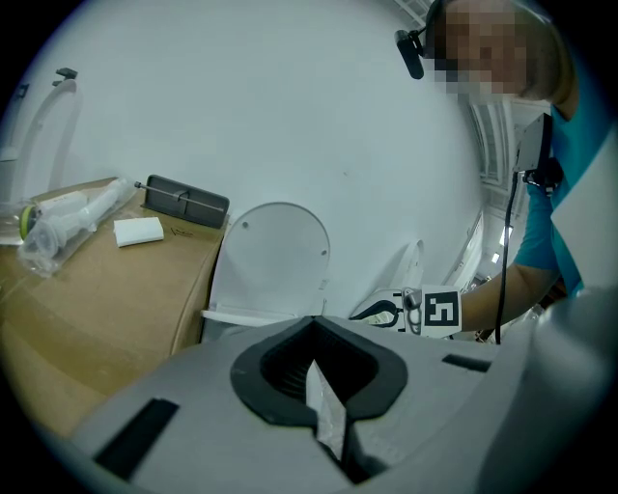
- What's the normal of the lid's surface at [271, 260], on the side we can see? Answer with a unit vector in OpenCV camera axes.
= (0.38, 0.35, -0.85)
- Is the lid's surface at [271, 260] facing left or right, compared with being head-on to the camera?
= right
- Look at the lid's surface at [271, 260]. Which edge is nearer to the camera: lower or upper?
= upper
